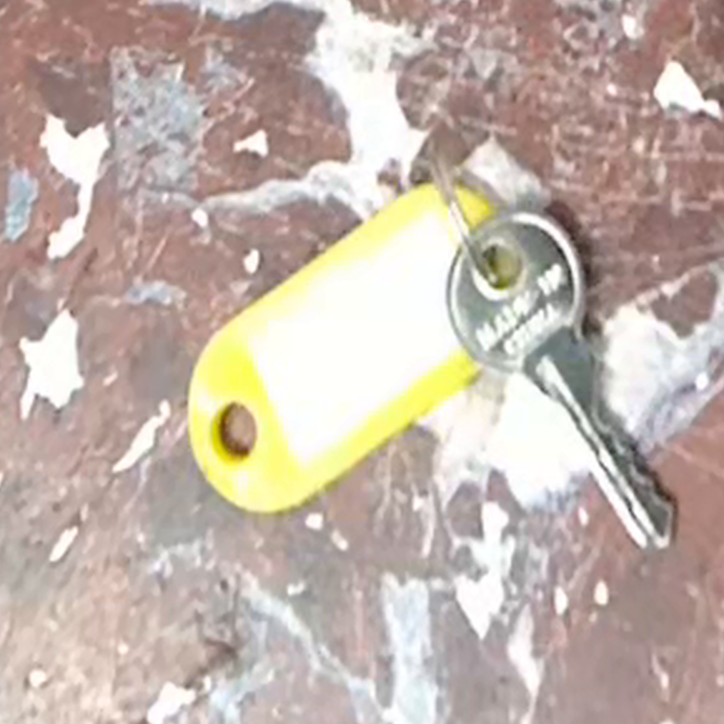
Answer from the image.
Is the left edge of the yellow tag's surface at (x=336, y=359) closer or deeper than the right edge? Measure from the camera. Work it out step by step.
Normal (right, down, forward): [-0.37, 0.12, -0.92]
Result: Deeper.
